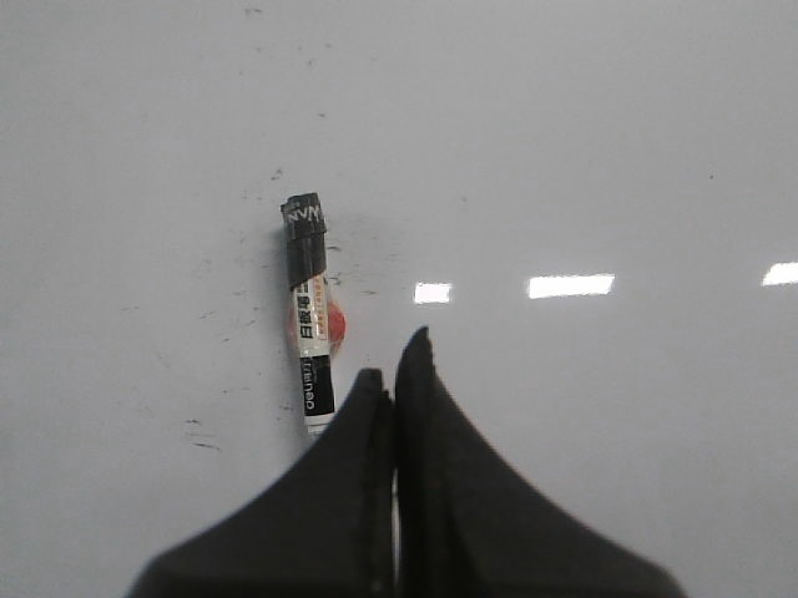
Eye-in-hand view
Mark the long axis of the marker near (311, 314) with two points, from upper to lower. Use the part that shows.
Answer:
(301, 194) and (321, 438)
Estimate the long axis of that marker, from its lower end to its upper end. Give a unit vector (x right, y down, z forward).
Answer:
[-0.09, -1.00, 0.03]
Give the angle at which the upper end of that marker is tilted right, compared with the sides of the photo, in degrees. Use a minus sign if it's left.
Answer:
-5
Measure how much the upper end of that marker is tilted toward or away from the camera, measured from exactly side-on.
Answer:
away by 1 degree
